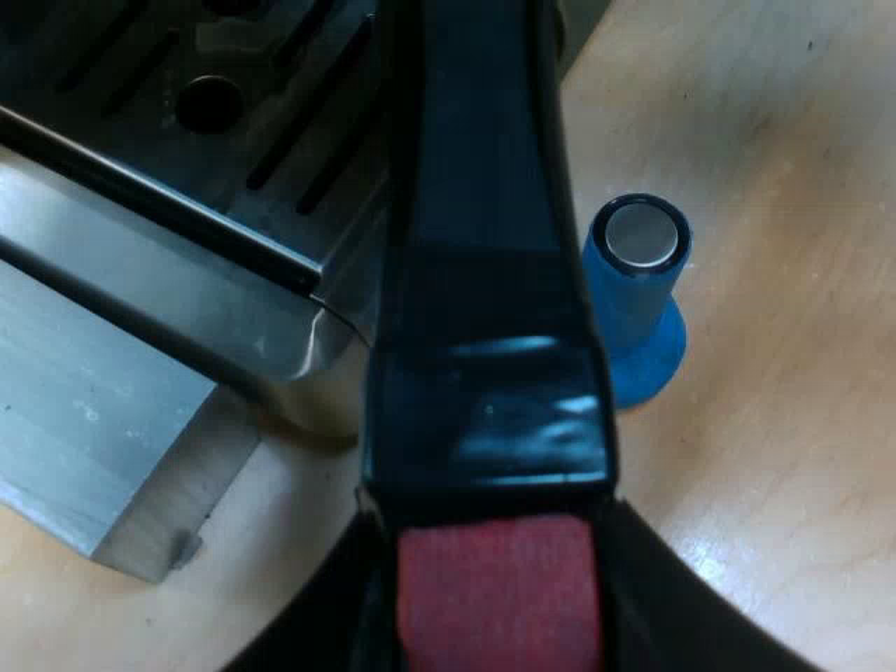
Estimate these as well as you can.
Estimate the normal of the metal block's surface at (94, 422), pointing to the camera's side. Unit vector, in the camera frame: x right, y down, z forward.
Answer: [-0.02, -0.40, -0.92]
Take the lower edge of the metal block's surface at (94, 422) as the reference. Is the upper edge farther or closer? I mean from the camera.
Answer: farther
